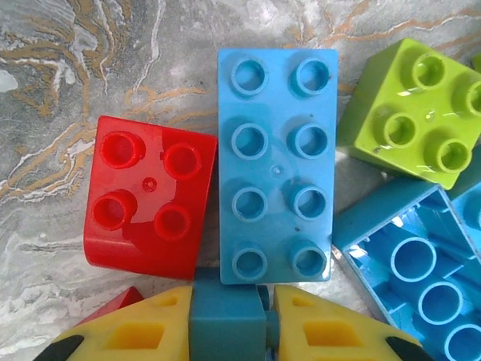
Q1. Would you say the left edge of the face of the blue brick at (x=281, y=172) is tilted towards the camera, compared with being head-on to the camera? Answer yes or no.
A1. yes

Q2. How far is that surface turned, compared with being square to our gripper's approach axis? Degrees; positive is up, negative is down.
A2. 19

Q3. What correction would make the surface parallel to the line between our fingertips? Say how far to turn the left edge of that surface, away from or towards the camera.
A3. turn it away from the camera by 3°

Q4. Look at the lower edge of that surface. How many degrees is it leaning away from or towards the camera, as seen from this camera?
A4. away by 5°

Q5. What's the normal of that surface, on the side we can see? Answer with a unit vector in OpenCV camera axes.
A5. (0.07, 0.10, -0.99)

